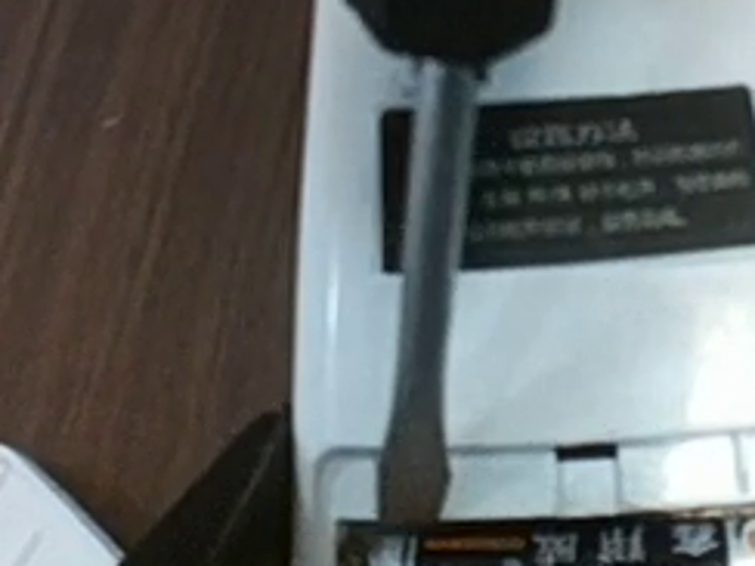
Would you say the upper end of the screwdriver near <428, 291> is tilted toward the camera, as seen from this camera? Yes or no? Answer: Yes.
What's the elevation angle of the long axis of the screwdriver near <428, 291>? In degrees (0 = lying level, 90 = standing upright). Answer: 50°.
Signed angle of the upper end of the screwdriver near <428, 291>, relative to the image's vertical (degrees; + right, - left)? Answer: 5
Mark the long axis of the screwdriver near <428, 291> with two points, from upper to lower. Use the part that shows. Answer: <451, 62> and <410, 522>
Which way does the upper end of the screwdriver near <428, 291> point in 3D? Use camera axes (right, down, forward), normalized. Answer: [0.04, -0.74, -0.67]
